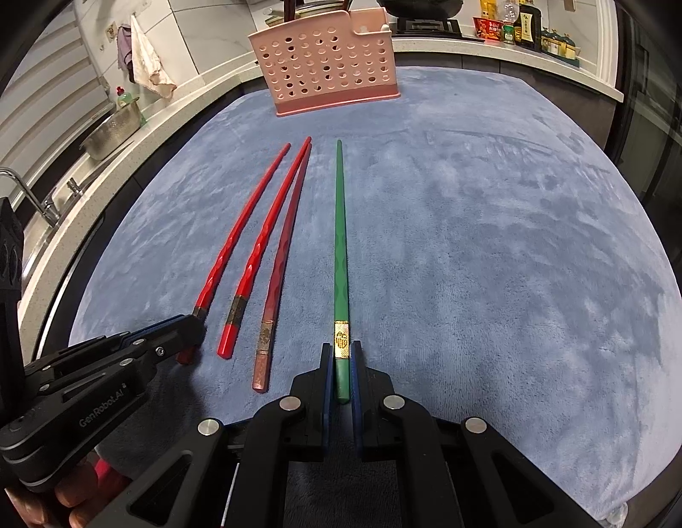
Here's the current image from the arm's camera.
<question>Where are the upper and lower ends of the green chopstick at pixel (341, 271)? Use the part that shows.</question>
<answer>(339, 140) and (343, 404)</answer>
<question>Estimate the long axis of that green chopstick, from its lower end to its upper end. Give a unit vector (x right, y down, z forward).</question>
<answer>(-0.01, -0.78, 0.63)</answer>
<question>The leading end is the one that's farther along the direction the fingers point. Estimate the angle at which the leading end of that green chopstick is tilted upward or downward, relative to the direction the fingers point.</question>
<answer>41° up.</answer>
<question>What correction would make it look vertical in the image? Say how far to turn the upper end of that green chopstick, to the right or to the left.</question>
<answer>Turn it 1° right.</answer>
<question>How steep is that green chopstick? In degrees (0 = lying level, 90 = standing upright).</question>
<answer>2°.</answer>
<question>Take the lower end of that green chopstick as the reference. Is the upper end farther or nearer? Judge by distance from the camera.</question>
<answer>Farther.</answer>
